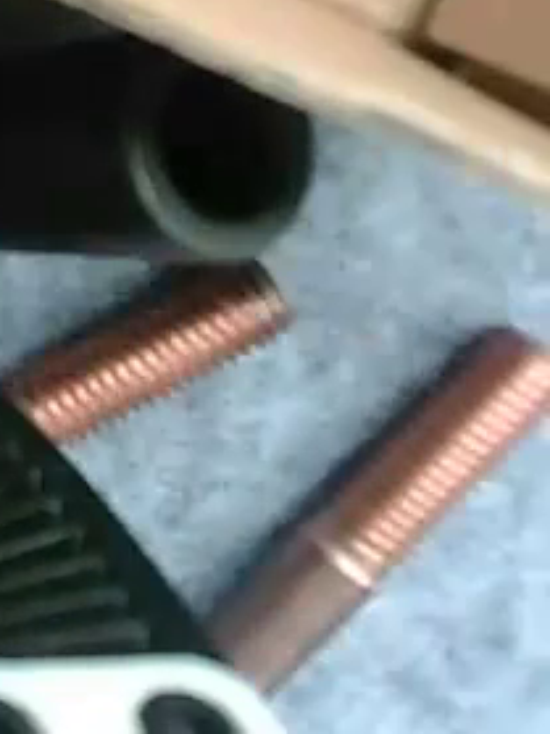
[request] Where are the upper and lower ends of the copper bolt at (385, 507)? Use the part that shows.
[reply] (539, 344) and (235, 664)
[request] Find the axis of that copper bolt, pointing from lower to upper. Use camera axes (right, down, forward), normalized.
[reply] [0.65, -0.76, -0.09]
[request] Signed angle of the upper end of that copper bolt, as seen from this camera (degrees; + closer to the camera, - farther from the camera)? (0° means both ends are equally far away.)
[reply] 7
